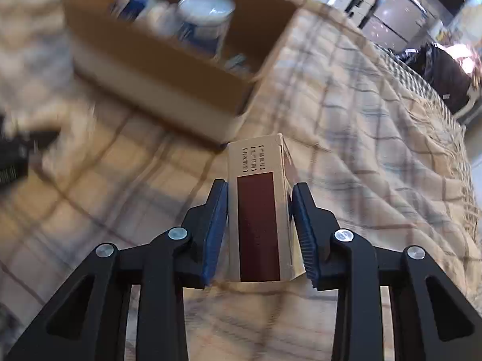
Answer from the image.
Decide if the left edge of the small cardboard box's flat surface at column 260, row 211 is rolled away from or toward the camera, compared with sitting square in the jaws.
away
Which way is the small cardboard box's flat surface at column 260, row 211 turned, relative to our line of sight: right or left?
left
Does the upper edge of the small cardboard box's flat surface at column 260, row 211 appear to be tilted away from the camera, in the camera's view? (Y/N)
Y
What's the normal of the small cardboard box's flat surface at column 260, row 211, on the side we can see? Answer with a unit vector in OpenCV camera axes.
x=-0.31, y=-0.31, z=-0.90
